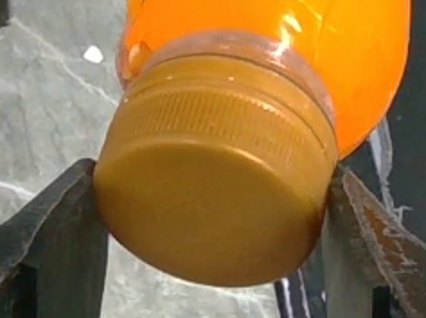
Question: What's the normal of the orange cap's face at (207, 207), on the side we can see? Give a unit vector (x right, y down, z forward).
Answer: x=-0.21, y=0.69, z=-0.69

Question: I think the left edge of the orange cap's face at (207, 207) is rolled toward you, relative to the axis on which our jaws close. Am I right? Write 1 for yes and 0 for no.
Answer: 0

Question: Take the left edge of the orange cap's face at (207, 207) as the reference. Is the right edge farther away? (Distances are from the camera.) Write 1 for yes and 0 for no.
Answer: 0

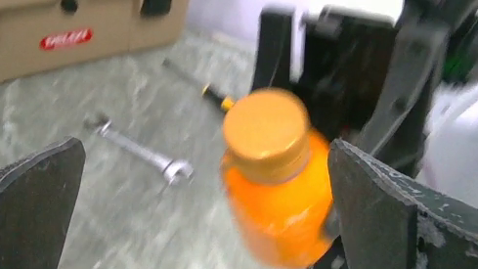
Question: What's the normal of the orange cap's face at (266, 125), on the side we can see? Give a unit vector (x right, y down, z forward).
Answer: x=-0.17, y=-0.55, z=-0.81

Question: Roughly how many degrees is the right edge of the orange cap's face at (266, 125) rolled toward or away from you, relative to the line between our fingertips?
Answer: 12 degrees toward

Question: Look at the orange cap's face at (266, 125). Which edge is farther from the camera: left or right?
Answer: Left

